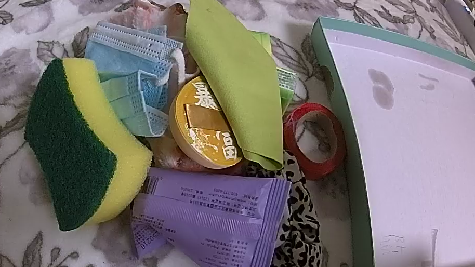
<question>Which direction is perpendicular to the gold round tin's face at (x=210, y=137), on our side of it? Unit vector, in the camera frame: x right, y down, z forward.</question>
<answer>x=0.67, y=-0.30, z=-0.68</answer>
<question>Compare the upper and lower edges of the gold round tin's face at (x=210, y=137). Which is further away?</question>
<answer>the upper edge</answer>
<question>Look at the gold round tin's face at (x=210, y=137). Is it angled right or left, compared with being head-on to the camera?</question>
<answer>right</answer>
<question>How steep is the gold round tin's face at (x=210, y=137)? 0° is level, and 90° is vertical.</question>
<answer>32°</answer>
